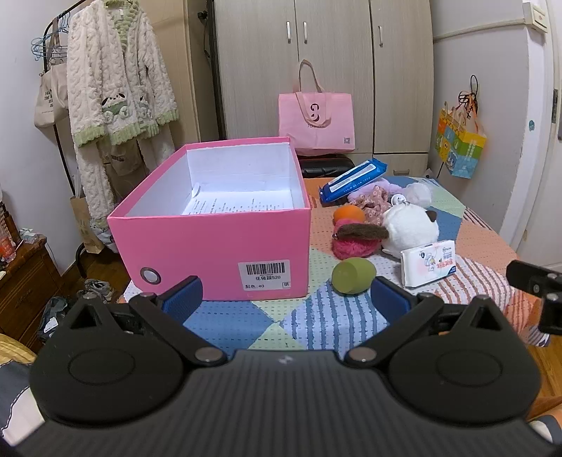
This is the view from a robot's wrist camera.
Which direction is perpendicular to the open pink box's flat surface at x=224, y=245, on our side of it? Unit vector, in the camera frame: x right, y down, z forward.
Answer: [0.02, 0.54, -0.84]
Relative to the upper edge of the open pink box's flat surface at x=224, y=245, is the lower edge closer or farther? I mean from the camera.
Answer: farther
